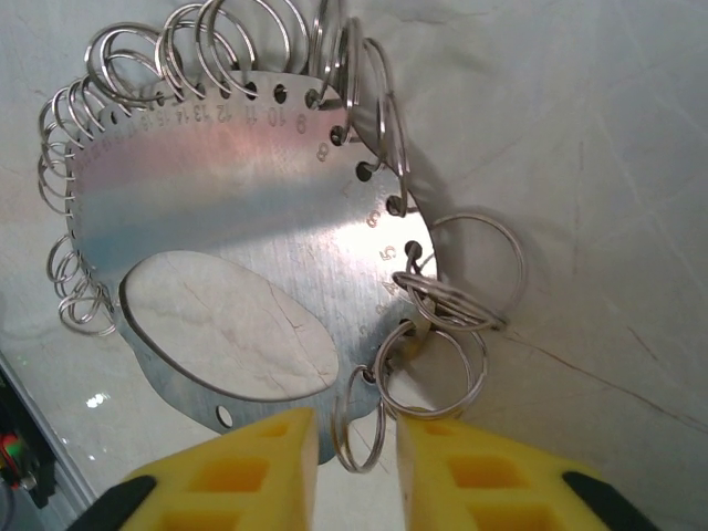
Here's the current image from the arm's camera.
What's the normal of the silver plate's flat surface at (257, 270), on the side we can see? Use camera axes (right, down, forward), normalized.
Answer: [-0.57, 0.25, -0.78]
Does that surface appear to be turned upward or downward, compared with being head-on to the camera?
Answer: Downward
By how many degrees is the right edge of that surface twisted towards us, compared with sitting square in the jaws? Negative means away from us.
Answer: 35
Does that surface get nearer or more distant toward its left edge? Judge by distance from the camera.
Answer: More distant
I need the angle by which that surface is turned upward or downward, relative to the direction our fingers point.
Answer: 8° upward
